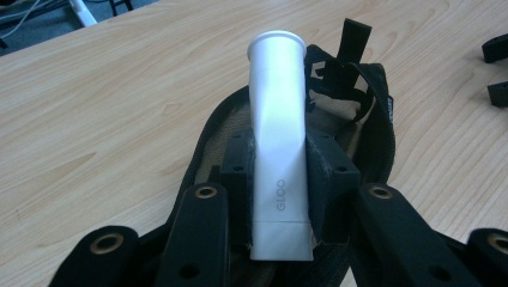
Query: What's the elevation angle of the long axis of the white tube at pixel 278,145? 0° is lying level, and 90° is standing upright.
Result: 14°
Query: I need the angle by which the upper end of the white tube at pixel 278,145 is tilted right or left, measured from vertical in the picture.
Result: 1° left
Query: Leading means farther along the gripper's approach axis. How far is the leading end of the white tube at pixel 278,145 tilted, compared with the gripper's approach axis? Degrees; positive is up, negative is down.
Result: 52
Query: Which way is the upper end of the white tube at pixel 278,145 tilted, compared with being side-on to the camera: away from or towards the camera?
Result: Away from the camera
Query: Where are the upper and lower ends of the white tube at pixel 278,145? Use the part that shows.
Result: 277,31 and 280,260
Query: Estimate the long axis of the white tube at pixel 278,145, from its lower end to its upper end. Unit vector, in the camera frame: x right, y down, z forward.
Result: x=0.02, y=-0.94, z=0.35
